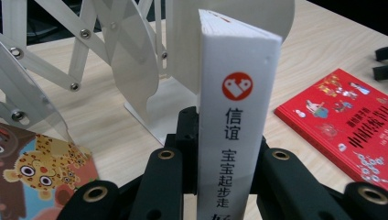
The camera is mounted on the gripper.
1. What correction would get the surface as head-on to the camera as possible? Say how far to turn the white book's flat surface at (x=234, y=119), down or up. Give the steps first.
Normal (right, down, forward): (-0.05, 0.48, -0.87)
Result: turn it up by 32°
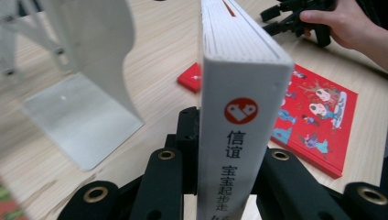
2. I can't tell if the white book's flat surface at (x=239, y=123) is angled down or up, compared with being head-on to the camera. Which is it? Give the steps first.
Normal (right, down, forward): (-0.06, 0.58, -0.81)
Result: down
